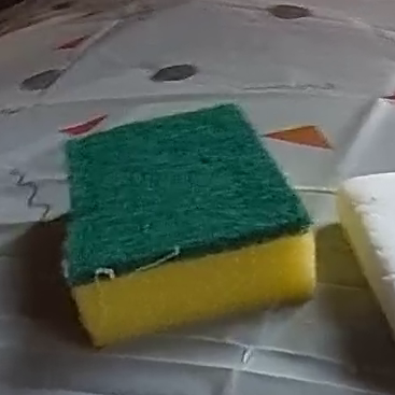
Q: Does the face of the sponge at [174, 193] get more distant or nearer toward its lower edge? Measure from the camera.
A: Nearer
